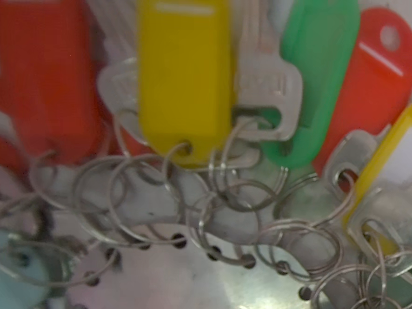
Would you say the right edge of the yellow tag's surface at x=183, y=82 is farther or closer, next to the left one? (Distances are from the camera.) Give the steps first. Normal (right, down, forward): x=-0.45, y=-0.20, z=-0.87
Result: closer
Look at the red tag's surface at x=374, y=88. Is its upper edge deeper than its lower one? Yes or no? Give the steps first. Normal (right, down, forward): x=-0.25, y=-0.09, z=-0.97
Result: yes
